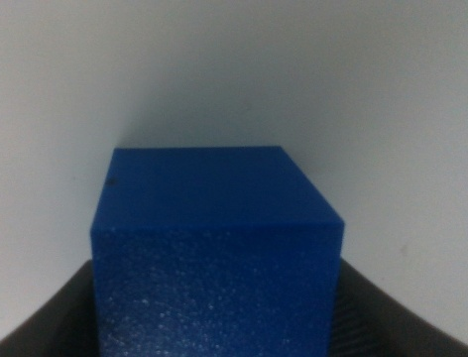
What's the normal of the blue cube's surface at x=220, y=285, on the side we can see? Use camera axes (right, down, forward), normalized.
(0.19, 0.28, -0.94)
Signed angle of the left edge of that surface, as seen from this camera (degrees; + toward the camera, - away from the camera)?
10
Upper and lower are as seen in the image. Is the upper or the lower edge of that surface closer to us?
the upper edge
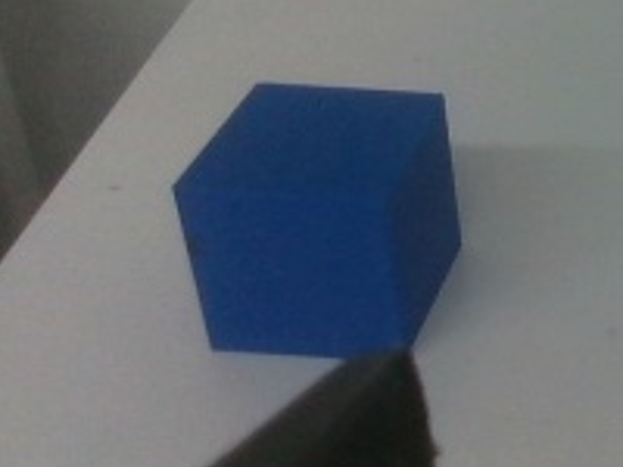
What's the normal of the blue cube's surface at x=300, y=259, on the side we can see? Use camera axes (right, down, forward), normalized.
(-0.34, 0.59, -0.74)
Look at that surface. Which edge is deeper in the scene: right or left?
the left edge
